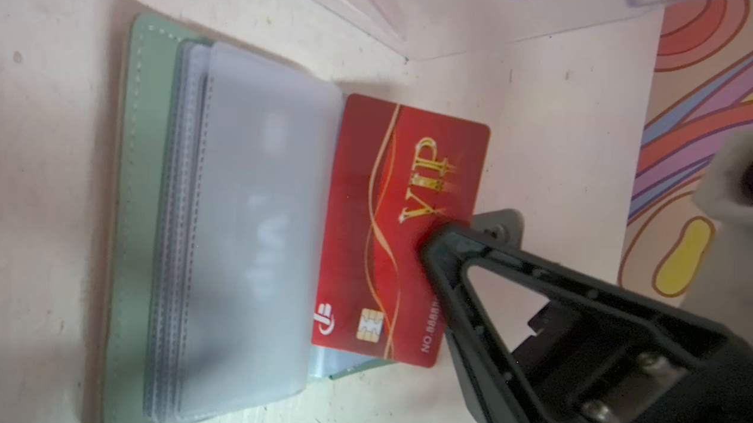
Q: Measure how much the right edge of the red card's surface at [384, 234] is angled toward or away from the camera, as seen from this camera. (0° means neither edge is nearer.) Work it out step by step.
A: Normal (right, down, forward): [0.54, 0.06, -0.84]
Result: Away by 33 degrees
